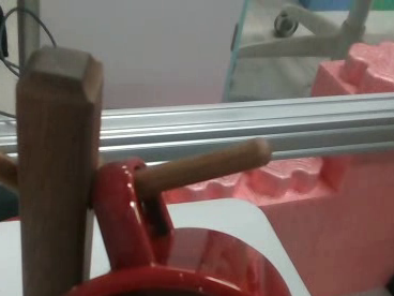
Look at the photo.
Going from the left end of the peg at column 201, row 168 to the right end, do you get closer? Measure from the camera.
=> yes
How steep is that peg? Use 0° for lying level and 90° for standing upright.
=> 33°
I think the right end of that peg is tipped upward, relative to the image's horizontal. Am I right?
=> yes
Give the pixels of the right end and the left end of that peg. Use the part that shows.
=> column 270, row 151 and column 134, row 185
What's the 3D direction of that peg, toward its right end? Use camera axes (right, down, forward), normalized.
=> [0.93, -0.24, -0.27]
